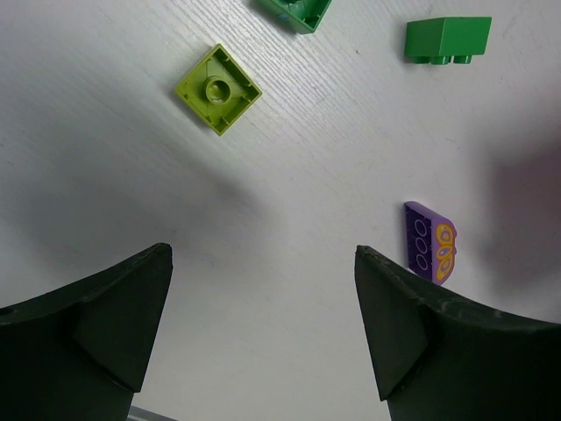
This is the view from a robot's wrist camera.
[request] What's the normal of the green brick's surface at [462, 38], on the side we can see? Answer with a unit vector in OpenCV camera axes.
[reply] [0.29, 0.39, -0.88]
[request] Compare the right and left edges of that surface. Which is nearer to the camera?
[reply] Left
